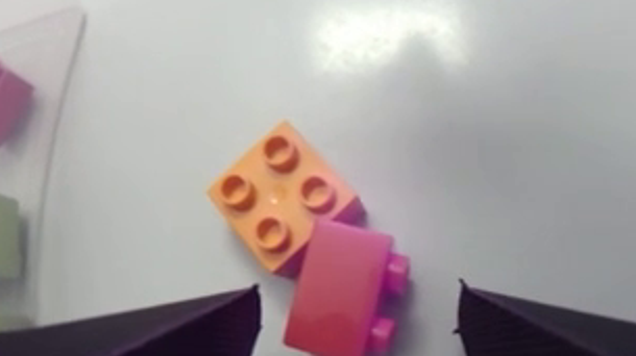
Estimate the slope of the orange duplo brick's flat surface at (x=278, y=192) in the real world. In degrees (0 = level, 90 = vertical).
0°

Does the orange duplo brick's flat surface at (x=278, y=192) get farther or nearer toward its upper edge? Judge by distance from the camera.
Farther

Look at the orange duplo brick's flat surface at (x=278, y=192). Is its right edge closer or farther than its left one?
Closer

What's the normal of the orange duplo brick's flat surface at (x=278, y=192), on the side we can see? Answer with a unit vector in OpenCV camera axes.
(-0.21, -0.26, -0.94)

